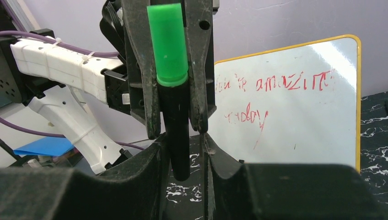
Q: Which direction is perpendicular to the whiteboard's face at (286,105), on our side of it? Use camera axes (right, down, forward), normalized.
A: [-0.67, -0.17, -0.72]
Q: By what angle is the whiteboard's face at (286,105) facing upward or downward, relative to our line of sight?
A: upward by 11 degrees
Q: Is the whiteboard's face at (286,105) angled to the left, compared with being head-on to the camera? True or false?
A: true
